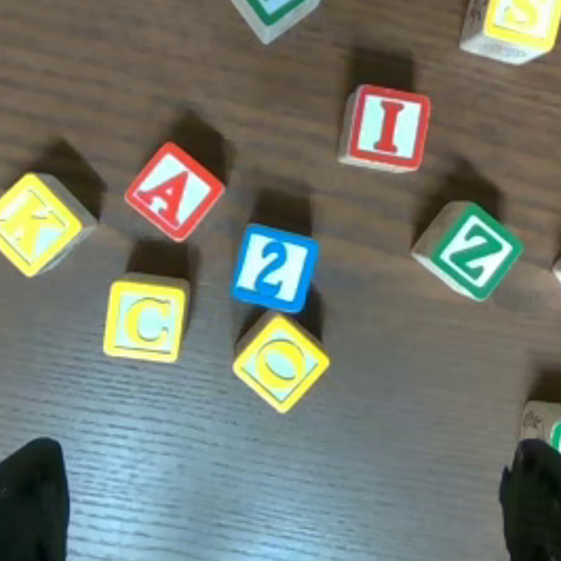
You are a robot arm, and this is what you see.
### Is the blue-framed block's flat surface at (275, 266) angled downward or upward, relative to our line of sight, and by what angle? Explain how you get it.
Normal (right, down, forward): [0.03, 0.10, -0.99]
Result: 5 deg down.

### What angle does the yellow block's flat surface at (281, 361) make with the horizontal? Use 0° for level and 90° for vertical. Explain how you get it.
Normal (right, down, forward): [0.04, 0.12, -0.99]
Up: [0.06, 0.12, -0.99]
Result: 1 deg.

